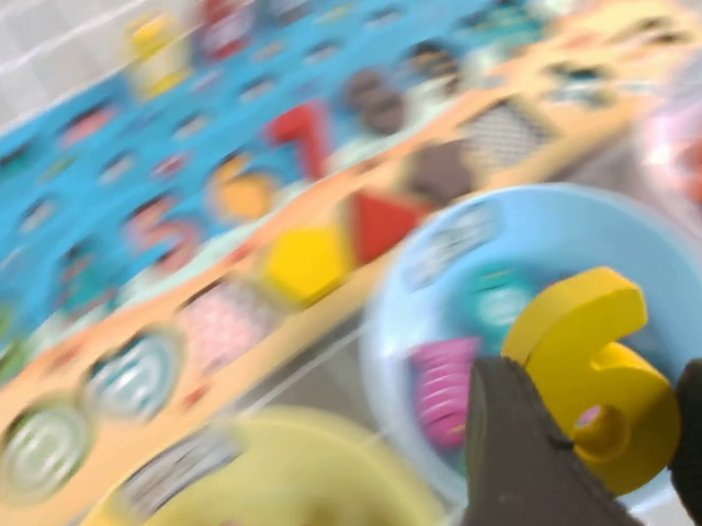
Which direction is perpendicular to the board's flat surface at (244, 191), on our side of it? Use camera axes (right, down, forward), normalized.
x=-0.09, y=-0.50, z=-0.86
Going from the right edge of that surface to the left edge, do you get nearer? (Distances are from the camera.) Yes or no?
No
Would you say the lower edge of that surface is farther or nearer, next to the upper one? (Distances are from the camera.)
Nearer
